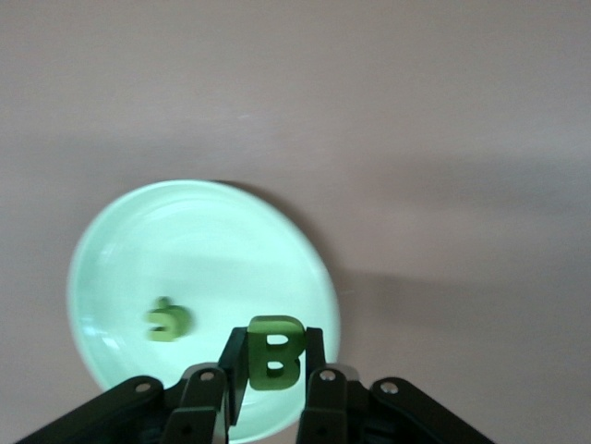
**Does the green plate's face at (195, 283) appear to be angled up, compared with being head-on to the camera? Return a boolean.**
false

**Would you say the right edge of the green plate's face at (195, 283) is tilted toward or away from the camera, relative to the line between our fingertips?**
toward the camera

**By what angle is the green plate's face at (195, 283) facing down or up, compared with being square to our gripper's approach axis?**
6 degrees down

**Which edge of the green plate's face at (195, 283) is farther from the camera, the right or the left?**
the left edge

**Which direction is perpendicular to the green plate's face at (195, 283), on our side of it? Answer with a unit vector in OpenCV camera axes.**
[-0.17, 0.19, -0.97]

